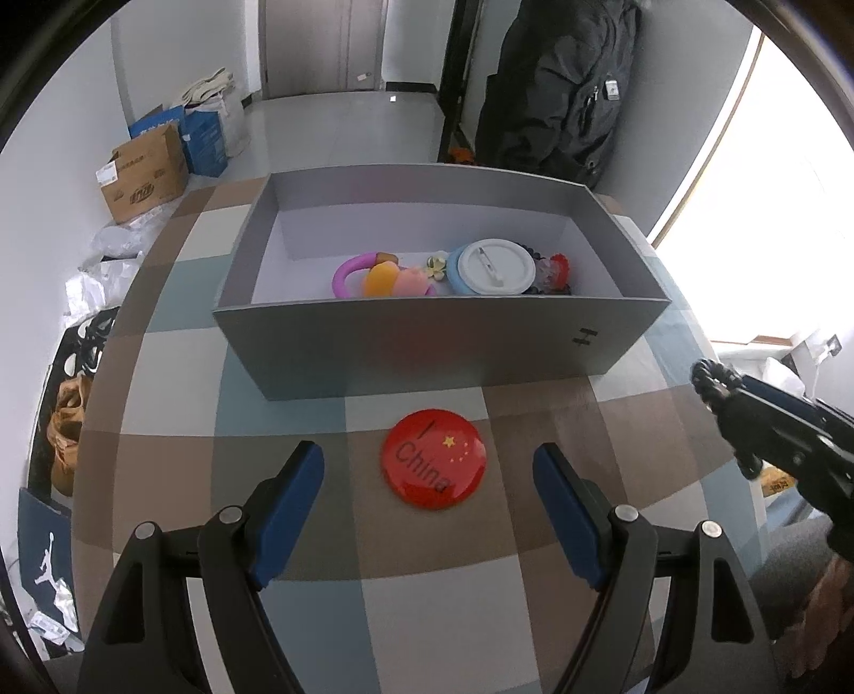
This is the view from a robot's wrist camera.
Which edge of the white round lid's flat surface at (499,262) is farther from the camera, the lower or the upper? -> the upper edge
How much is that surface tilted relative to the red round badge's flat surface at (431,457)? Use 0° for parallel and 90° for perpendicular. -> 11°
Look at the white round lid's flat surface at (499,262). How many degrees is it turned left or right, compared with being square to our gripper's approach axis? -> 9° left
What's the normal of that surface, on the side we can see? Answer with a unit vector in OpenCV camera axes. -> x=-0.11, y=-0.43, z=-0.90
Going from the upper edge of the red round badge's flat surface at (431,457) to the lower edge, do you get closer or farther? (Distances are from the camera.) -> closer
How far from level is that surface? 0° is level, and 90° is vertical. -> 6°
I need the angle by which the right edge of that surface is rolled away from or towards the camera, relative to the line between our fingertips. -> 0°
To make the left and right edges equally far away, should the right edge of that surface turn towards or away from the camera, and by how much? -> turn it 1° towards the camera
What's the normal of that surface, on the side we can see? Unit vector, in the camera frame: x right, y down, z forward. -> x=0.01, y=-0.56, z=-0.83
